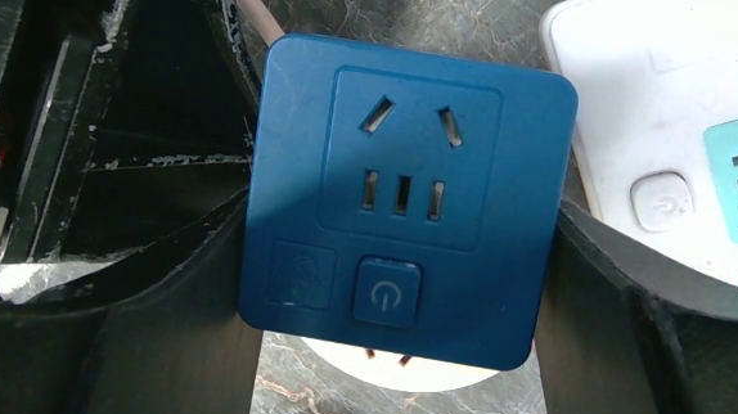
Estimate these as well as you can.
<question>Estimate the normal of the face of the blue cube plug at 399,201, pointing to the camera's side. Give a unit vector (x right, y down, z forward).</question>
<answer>x=-0.07, y=0.23, z=-0.97</answer>
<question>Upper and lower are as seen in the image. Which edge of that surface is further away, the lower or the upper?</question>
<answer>the lower edge</answer>
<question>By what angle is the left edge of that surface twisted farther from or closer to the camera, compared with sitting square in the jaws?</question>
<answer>0°</answer>
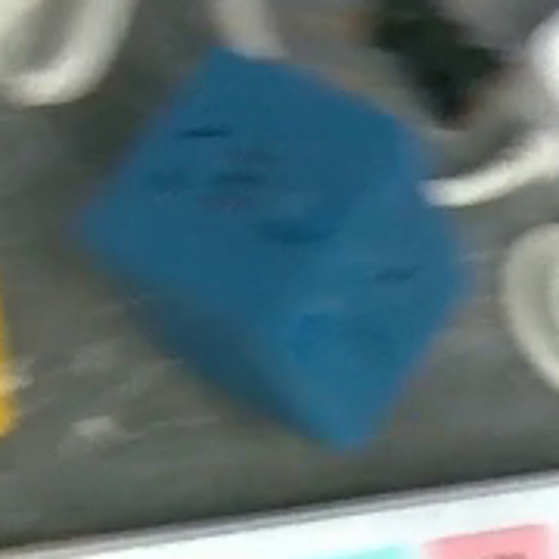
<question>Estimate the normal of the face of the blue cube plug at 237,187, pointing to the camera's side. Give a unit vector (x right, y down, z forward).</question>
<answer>x=-0.31, y=-0.52, z=-0.80</answer>
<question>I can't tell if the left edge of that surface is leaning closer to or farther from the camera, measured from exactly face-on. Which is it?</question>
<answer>farther from the camera</answer>
